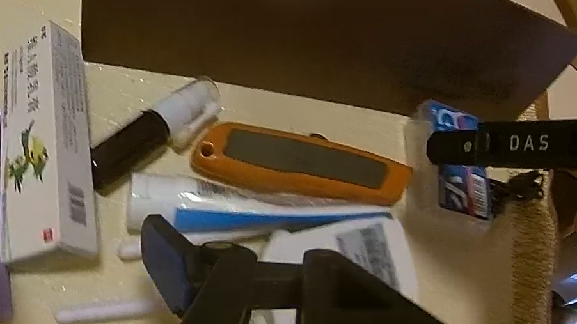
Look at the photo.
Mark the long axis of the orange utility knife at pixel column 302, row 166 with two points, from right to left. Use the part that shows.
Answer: column 409, row 186 and column 193, row 145
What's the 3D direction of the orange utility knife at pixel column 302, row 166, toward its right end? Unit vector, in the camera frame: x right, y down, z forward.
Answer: [0.91, 0.18, 0.37]
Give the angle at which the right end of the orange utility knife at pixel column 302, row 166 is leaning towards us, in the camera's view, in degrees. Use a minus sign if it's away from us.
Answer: -25
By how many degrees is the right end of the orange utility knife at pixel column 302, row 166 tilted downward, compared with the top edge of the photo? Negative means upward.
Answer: 11
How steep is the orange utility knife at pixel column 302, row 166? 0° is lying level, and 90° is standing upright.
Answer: 2°
